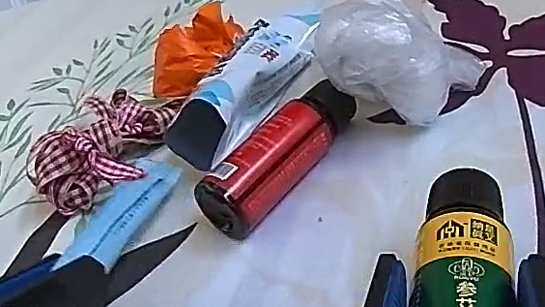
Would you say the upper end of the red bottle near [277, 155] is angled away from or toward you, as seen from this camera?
away from me
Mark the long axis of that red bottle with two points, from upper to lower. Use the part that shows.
[343, 89] and [211, 222]
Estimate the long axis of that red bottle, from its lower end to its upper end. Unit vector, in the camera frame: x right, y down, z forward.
[0.62, -0.60, 0.50]
